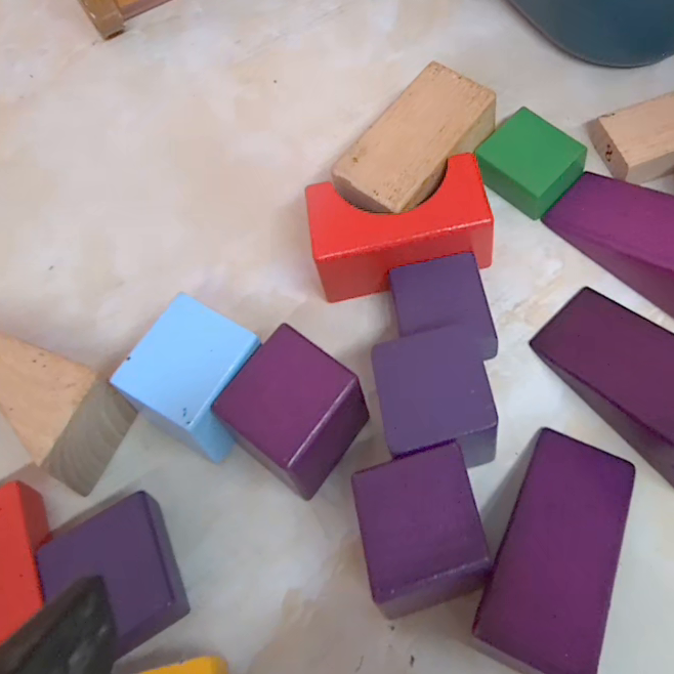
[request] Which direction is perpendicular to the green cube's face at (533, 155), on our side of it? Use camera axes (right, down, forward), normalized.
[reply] x=-0.20, y=-0.38, z=-0.90
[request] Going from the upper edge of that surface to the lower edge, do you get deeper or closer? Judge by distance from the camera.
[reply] closer
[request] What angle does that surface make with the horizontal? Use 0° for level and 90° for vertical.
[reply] 4 deg
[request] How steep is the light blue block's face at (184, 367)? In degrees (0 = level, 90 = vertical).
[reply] 2 deg
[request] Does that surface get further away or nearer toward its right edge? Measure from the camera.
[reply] nearer
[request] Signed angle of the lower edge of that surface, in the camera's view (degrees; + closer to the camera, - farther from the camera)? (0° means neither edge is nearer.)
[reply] 24
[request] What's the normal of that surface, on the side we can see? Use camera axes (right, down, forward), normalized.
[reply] x=-0.15, y=-0.41, z=-0.90
